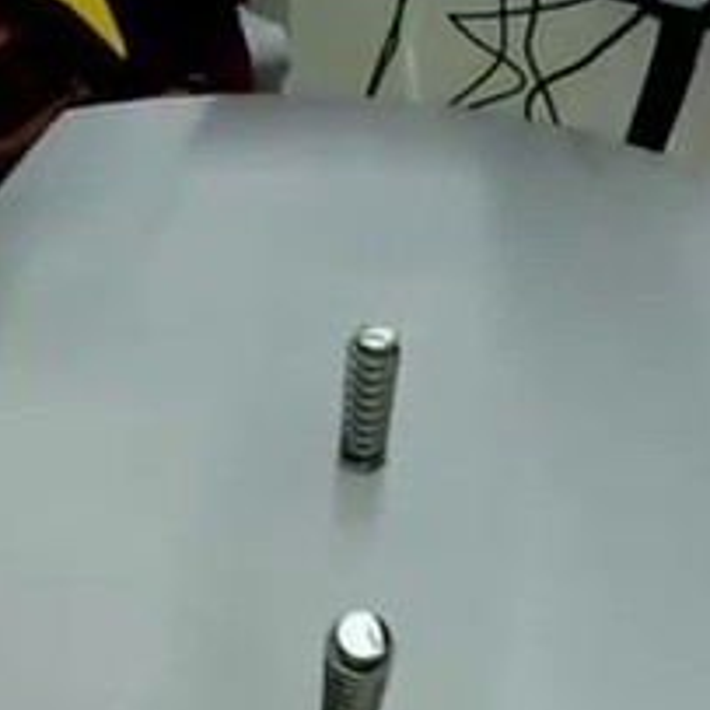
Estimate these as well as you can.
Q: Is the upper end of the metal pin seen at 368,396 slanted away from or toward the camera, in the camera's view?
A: Toward.
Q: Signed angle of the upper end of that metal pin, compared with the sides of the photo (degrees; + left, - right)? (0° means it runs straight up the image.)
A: -6
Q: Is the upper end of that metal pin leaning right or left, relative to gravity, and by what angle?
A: 0 deg.
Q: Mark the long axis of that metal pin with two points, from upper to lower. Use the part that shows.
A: 375,325 and 361,467
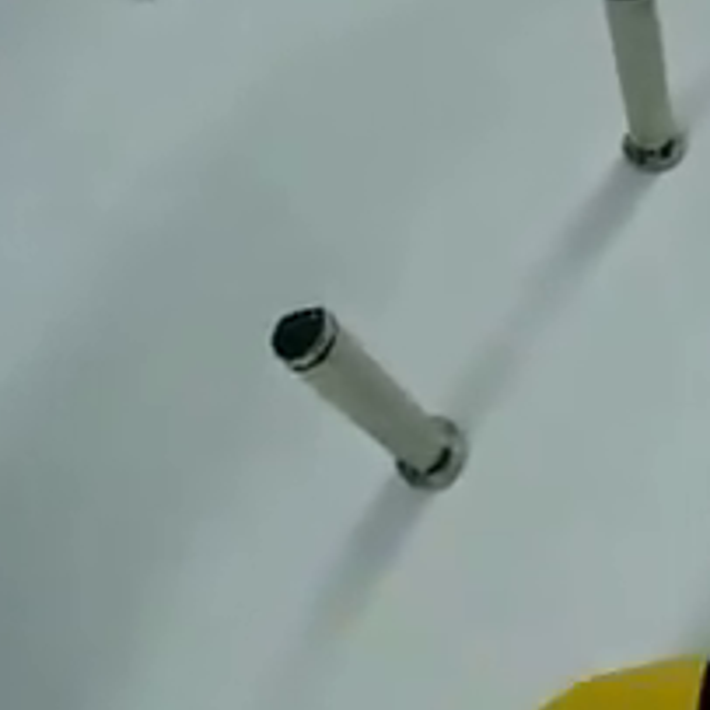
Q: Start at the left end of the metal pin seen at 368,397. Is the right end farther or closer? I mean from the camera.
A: Farther.
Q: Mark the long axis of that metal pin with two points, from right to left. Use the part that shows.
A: 457,475 and 284,315
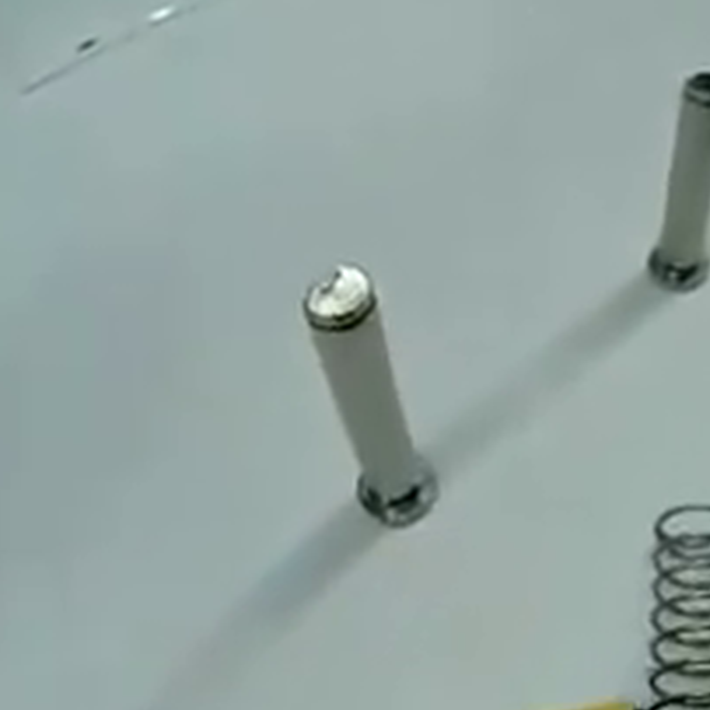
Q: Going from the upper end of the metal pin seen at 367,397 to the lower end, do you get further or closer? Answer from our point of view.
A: Further.
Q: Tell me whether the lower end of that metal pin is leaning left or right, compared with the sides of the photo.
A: Right.
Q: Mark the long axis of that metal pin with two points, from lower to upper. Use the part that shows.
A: 408,523 and 333,269
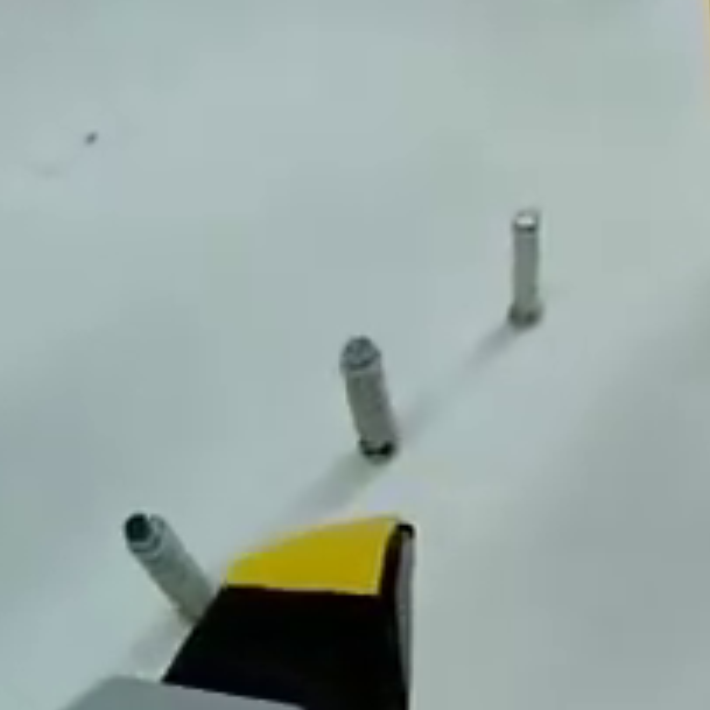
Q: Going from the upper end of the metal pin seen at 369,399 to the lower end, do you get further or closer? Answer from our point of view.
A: Further.
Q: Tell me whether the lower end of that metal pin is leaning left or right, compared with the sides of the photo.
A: Right.
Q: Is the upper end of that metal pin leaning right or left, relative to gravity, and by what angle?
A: 0 deg.
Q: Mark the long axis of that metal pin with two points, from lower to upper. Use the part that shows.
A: 383,459 and 355,337
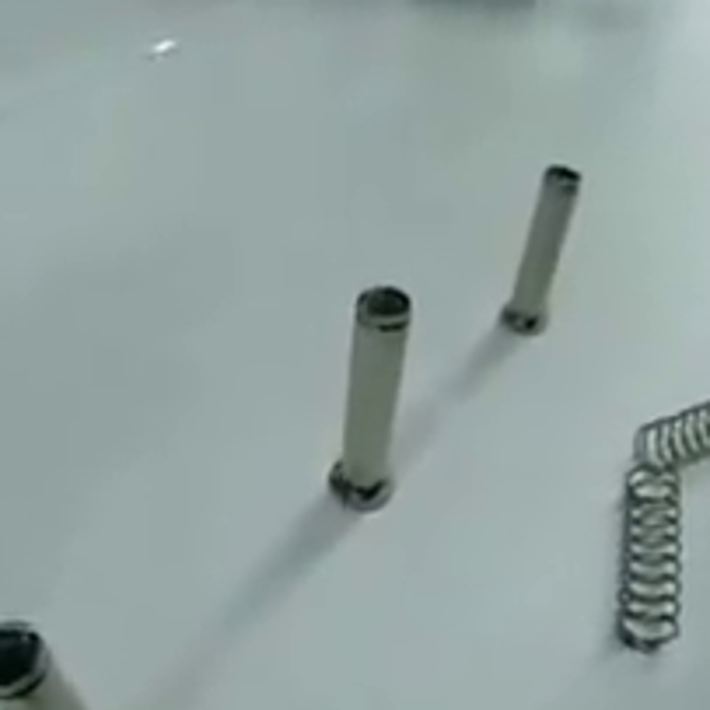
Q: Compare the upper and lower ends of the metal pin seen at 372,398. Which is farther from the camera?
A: Lower.
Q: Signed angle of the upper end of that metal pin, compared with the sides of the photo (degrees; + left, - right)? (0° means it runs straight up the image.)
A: -8
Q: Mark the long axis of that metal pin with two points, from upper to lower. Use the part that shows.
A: 387,287 and 357,509
